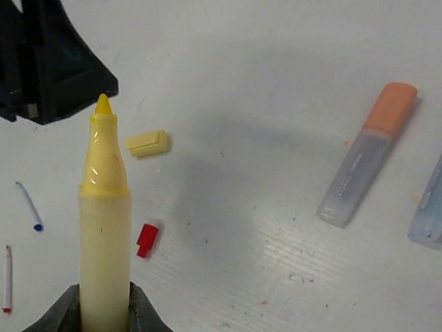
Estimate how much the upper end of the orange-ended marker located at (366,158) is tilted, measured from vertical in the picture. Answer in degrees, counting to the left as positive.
-28
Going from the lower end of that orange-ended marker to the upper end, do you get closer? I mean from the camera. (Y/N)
N
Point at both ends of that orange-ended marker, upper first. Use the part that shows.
(406,84) and (331,223)
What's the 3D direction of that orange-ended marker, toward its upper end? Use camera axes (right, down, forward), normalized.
x=0.42, y=-0.90, z=0.13
